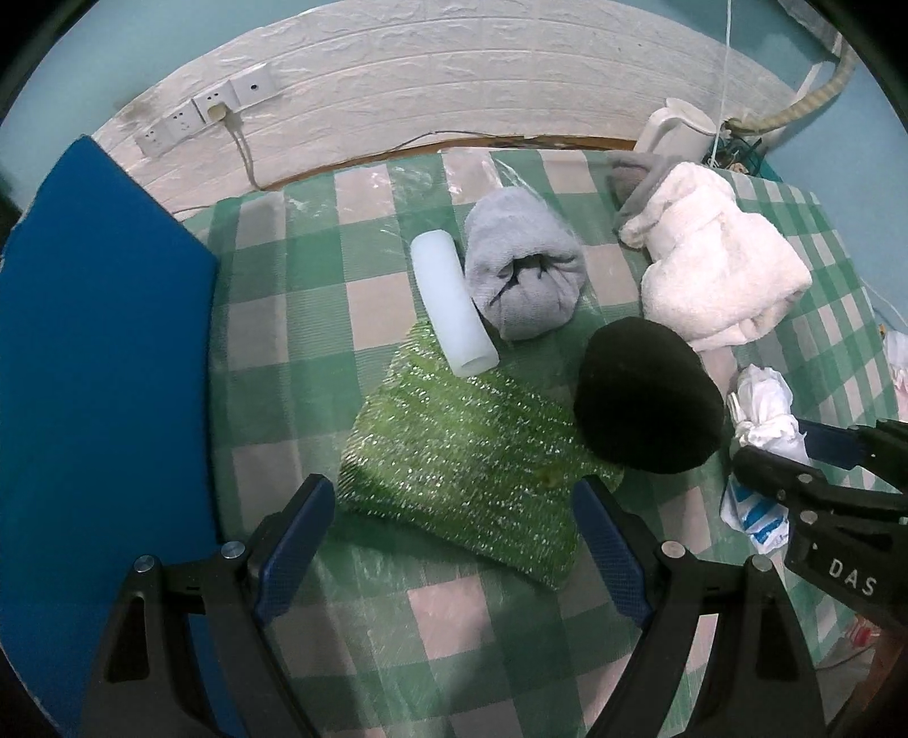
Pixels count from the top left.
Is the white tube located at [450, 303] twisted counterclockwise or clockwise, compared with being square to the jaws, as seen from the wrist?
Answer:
CCW
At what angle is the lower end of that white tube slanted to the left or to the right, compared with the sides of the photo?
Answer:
20 degrees right
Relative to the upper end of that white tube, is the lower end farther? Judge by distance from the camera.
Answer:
Nope
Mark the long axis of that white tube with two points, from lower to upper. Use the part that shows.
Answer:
[475, 375] and [424, 232]
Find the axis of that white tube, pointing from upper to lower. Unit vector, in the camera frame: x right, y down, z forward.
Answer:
[0.30, 0.91, -0.29]
